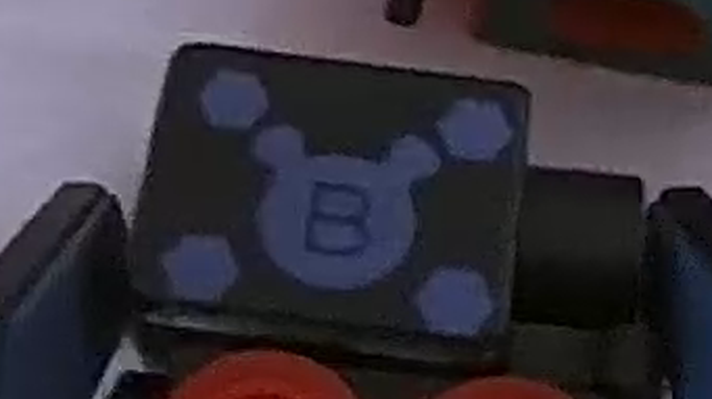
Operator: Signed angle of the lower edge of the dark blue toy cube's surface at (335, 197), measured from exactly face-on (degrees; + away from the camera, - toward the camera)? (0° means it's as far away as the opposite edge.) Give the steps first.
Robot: Normal (right, down, forward): [-0.05, -0.37, -0.93]
Result: -22
